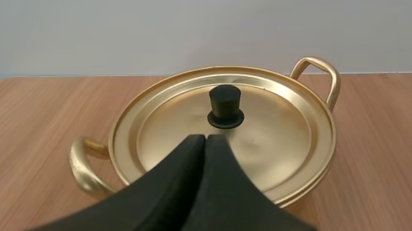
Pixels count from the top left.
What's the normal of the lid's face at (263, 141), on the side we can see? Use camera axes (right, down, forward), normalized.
(-0.05, -0.81, -0.58)

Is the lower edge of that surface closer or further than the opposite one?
Closer

